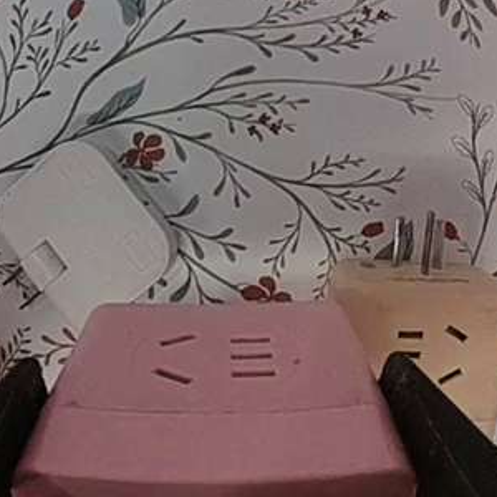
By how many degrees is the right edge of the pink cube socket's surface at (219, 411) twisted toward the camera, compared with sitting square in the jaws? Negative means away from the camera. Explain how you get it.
Normal (right, down, forward): [0.00, -0.94, -0.35]
Line between the fingertips: [1.00, -0.03, 0.06]
Result: 0
